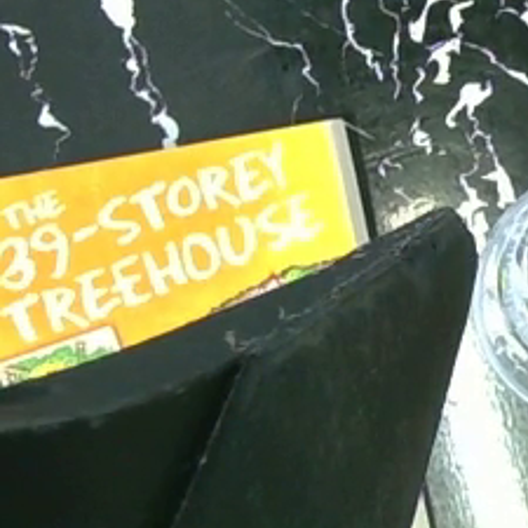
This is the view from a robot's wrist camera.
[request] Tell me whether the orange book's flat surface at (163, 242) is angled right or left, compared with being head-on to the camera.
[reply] Left.
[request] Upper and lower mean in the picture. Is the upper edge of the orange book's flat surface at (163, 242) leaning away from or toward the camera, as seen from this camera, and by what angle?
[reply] 8° toward the camera.
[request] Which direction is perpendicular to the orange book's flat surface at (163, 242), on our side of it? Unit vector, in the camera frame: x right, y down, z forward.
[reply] x=-0.30, y=0.15, z=-0.94
